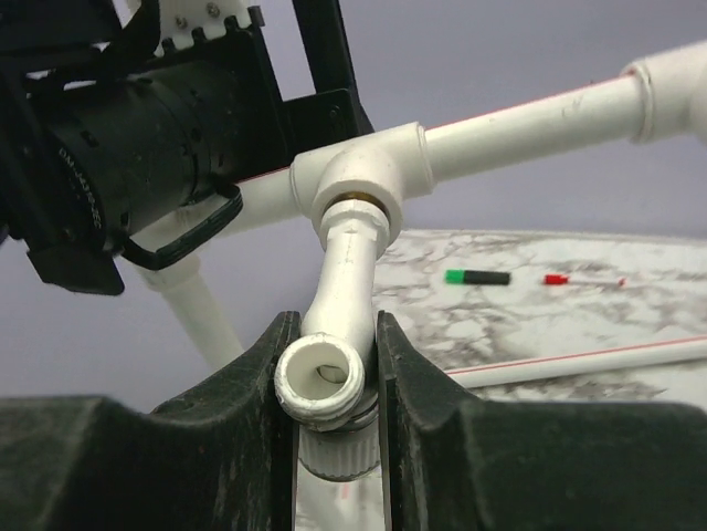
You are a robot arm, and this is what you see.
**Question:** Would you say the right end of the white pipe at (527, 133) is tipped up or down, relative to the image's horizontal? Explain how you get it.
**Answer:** Ends: right (643, 101); left (430, 160)
Result: up

